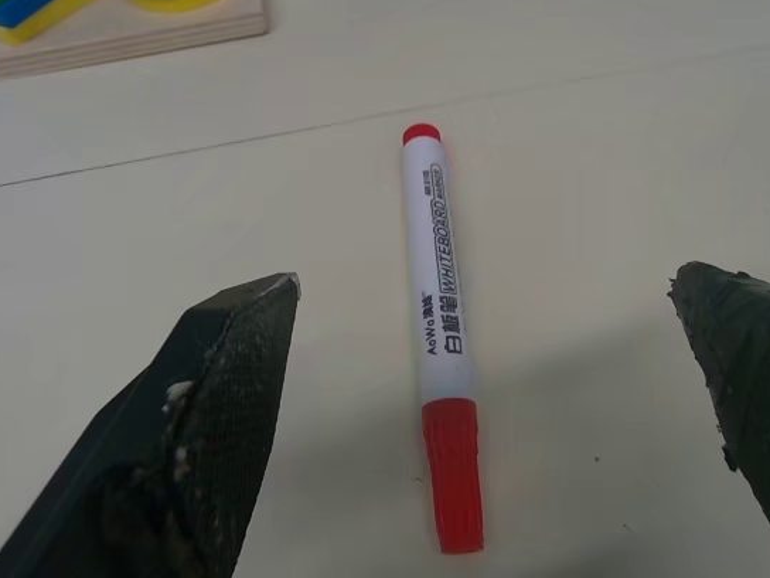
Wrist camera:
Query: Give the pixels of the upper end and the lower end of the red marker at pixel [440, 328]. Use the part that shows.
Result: [422, 124] and [461, 553]
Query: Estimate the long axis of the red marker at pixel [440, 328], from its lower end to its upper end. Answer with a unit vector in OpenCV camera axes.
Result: [-0.03, -0.85, 0.53]
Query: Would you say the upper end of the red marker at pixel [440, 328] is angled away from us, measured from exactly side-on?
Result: yes
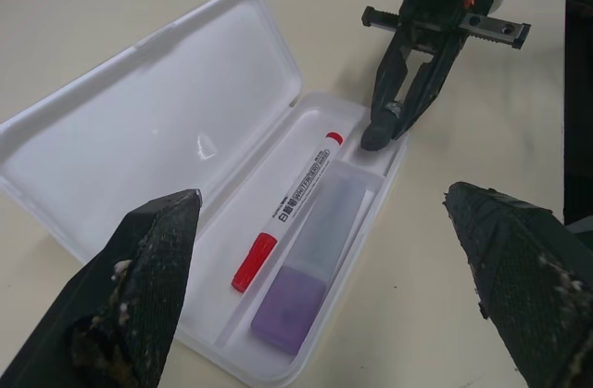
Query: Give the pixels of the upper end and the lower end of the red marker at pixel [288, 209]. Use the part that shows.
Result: [338, 134] and [236, 288]
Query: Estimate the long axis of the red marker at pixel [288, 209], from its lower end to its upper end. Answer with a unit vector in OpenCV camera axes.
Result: [0.45, -0.68, 0.58]
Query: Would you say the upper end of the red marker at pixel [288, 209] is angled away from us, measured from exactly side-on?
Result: yes
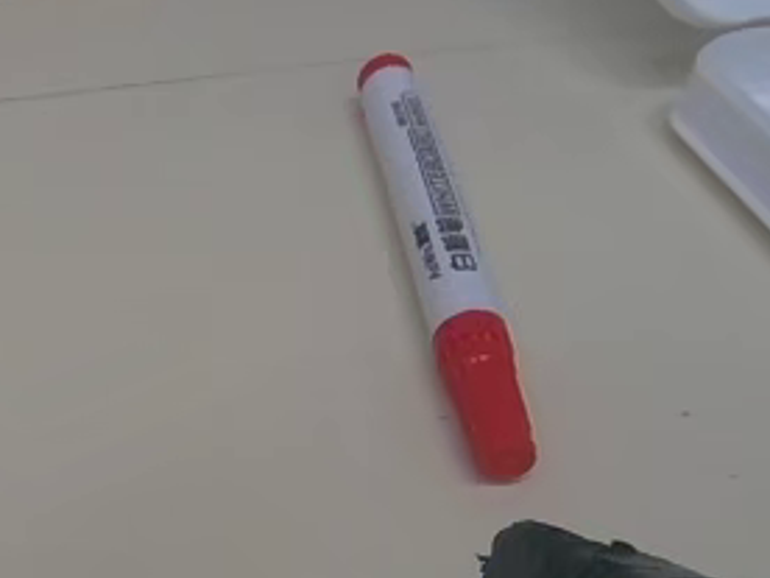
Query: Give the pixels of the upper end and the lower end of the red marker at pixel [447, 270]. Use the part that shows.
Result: [376, 57] and [515, 479]
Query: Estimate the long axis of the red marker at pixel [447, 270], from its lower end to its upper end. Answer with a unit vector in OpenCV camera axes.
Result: [-0.17, -0.61, 0.77]
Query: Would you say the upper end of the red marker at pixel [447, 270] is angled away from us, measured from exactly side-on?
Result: yes
